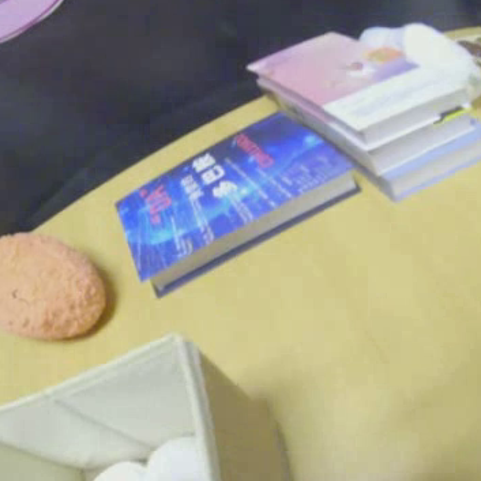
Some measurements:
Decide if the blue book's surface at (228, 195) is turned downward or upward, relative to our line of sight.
Upward

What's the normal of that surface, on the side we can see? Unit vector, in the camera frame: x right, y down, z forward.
(-0.38, -0.61, -0.69)

